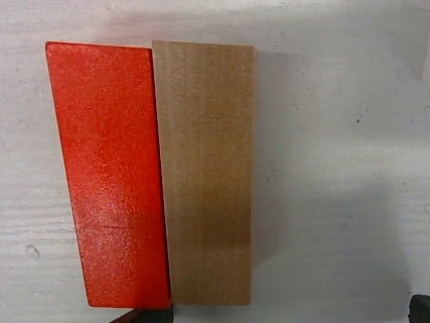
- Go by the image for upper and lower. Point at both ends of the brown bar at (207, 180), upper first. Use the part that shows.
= (209, 42) and (207, 306)
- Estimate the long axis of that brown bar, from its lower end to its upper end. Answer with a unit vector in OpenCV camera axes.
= x=0.03, y=-0.98, z=-0.20
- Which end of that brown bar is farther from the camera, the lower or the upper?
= The lower end
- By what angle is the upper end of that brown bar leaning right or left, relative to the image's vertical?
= 0 deg
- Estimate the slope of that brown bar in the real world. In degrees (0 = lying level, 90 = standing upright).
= 1 deg
